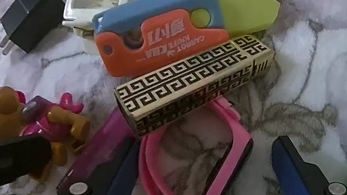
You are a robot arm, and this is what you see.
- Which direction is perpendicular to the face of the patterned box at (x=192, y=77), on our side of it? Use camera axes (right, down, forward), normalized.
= x=-0.05, y=-0.65, z=-0.76
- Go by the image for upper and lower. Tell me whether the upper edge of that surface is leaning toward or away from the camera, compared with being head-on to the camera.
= away
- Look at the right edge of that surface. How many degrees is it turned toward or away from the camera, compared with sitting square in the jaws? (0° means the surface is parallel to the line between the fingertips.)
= 2° away
